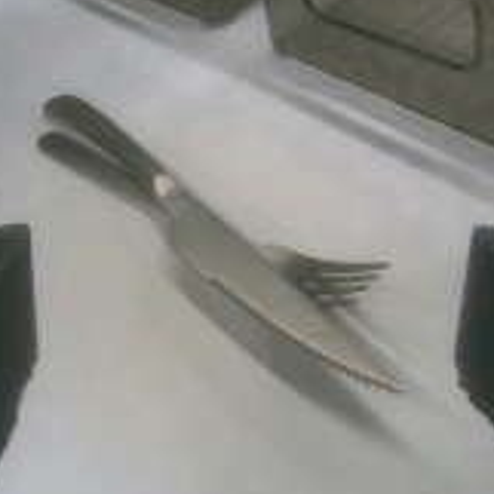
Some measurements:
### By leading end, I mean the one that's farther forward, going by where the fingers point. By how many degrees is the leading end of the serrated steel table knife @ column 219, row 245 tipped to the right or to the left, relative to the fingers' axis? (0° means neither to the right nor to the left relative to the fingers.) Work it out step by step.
Ends: left column 59, row 89; right column 384, row 408
Axis, right to left (right, down, forward): (-0.54, -0.51, 0.67)
Fingers: (-0.09, -0.33, 0.94)
Result: 29 deg to the left

